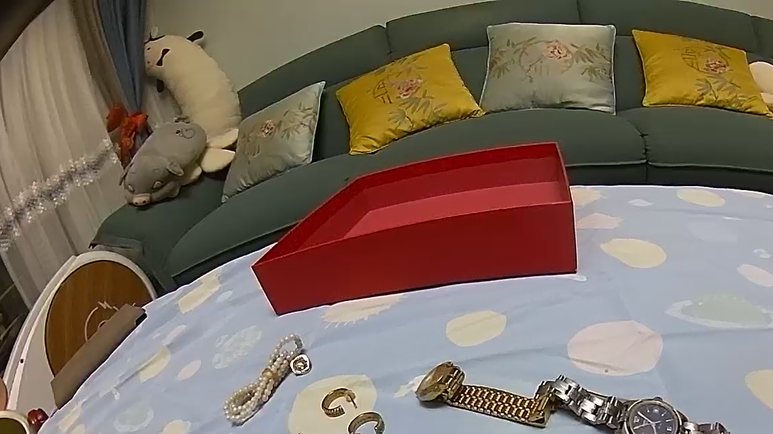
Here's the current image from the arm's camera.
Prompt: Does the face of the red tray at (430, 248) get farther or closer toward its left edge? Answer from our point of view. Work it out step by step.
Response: Normal (right, down, forward): x=-0.29, y=0.37, z=-0.88
Result: Farther.

